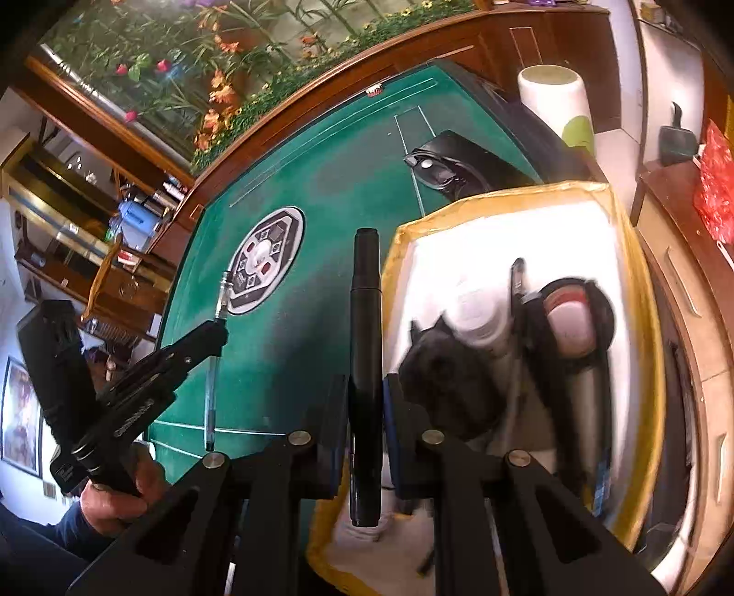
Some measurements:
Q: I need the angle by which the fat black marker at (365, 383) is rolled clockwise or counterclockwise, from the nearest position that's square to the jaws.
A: 0°
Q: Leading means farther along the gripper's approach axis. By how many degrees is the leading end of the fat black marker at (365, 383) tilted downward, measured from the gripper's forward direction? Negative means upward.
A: -56
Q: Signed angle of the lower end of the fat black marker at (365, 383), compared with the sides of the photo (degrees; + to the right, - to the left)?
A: 0
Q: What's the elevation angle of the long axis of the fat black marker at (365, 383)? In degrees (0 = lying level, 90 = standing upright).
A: 7°
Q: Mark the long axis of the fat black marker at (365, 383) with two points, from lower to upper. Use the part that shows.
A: (365, 535) and (366, 228)
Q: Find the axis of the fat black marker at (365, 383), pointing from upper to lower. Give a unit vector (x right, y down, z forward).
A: [0.00, 0.93, -0.36]
